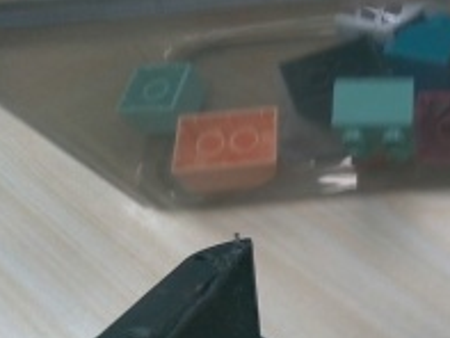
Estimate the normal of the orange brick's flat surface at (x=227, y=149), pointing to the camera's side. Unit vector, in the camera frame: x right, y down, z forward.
x=-0.06, y=0.87, z=-0.48
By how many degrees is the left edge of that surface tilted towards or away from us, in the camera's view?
Away by 7°.
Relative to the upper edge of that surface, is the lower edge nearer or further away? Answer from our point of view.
Further away.
